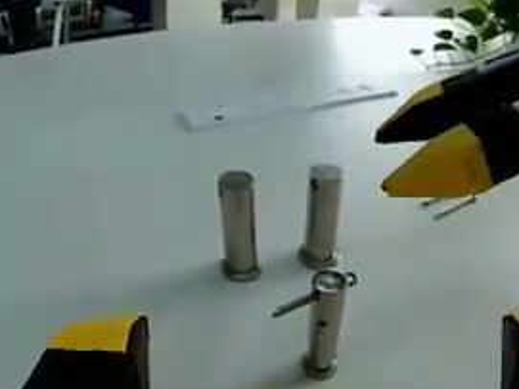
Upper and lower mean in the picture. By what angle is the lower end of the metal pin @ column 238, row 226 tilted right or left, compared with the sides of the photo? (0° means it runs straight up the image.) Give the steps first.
Ends: lower column 241, row 281; upper column 236, row 171
Result: 3 deg right.
